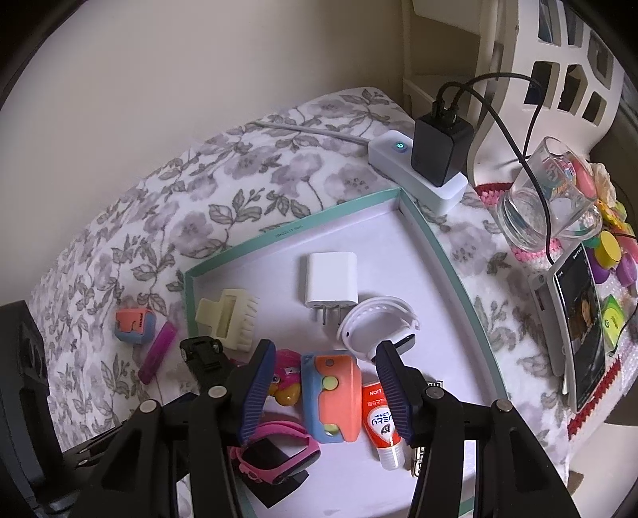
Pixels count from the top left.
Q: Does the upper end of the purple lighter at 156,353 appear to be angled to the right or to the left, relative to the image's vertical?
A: To the right.
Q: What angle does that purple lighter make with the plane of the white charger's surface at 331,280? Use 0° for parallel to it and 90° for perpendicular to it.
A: 1 degree.
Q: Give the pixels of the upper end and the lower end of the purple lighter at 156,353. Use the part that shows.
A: 172,324 and 142,382
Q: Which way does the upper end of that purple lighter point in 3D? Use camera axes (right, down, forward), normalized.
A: (0.54, -0.80, 0.26)
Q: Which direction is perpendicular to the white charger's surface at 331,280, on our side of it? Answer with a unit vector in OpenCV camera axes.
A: (-0.16, -0.43, -0.89)
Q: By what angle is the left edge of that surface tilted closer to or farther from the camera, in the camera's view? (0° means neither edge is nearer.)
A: Farther from the camera by 7 degrees.
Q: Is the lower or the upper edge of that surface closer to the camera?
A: The lower edge.
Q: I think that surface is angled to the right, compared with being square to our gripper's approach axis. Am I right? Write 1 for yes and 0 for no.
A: 0
